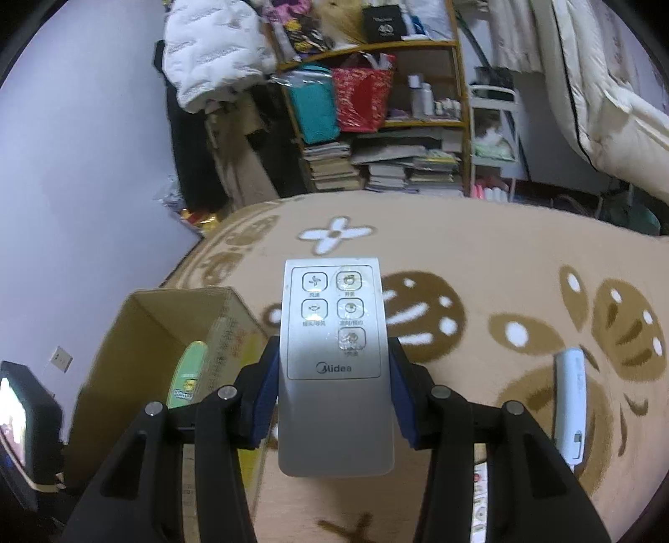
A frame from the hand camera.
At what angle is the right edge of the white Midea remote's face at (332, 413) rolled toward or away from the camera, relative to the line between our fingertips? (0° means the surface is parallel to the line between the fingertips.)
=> 4° toward the camera
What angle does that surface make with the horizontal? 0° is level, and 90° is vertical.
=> 25°
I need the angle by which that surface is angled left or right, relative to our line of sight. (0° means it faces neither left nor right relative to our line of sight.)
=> 4° left
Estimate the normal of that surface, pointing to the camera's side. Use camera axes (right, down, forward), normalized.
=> x=-0.06, y=-0.36, z=-0.93
